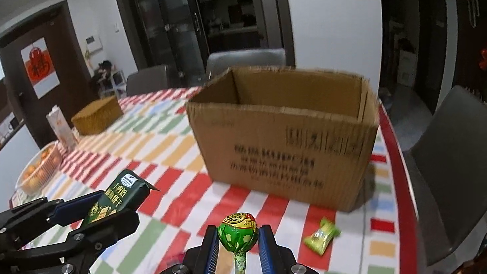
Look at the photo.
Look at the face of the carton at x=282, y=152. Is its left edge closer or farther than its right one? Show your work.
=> Normal (right, down, forward): [-0.41, 0.59, -0.69]
Result: farther
